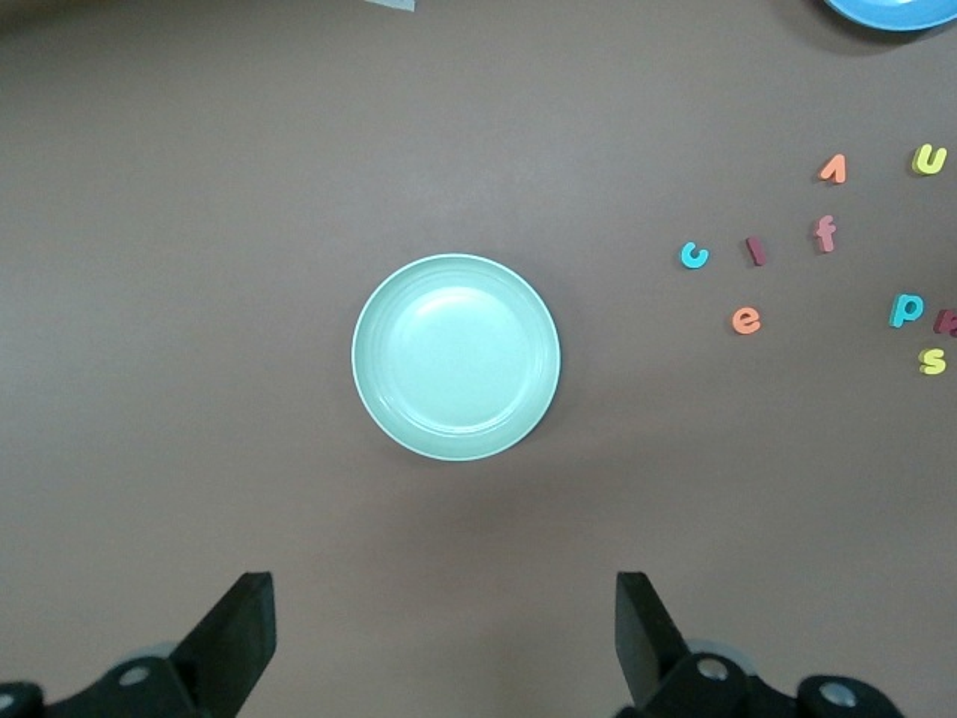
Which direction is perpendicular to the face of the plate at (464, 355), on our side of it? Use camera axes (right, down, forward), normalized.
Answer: [-0.06, 0.11, -0.99]
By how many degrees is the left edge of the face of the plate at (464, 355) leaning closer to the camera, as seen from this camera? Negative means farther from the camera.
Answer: -5
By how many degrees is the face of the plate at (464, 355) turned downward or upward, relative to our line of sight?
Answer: 6 degrees downward.
